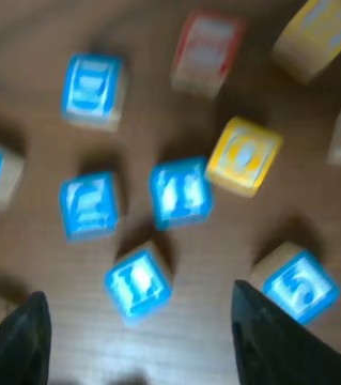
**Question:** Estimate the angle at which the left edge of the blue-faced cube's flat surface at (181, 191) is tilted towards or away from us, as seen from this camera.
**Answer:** 1° away from us

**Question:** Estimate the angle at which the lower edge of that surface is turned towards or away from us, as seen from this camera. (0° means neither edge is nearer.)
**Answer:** 1° away from us

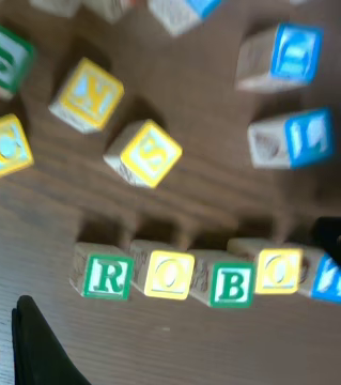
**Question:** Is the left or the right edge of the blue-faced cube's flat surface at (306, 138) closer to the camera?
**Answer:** the left edge

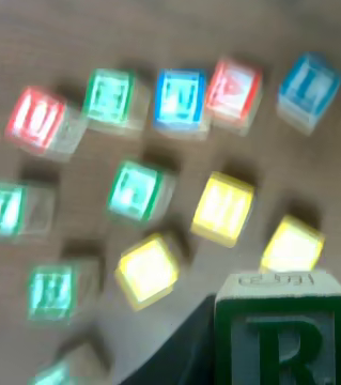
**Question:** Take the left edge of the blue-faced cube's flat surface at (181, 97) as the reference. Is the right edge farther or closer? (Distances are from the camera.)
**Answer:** closer

